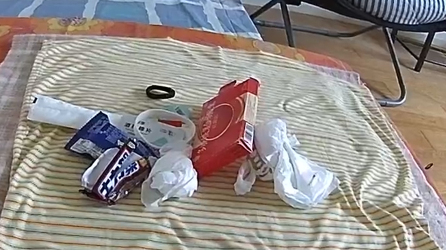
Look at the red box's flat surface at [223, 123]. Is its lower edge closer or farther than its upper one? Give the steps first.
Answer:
Normal (right, down, forward): x=-0.58, y=-0.69, z=-0.43
Result: Closer.
